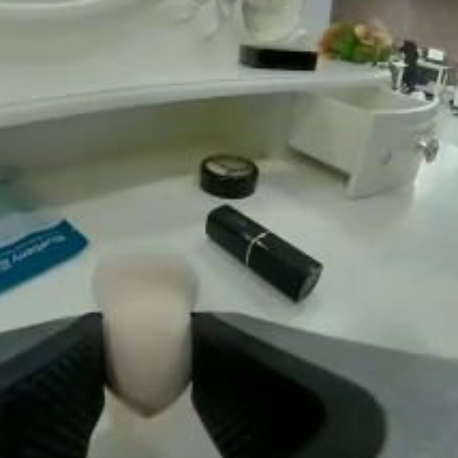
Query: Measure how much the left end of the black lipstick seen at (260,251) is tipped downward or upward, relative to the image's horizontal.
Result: Upward by 34 degrees.
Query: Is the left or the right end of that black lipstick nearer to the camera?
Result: The right end.
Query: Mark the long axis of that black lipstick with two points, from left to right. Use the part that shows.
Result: (208,215) and (314,288)
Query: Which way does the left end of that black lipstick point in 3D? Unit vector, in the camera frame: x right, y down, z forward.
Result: x=-0.72, y=-0.49, z=0.49
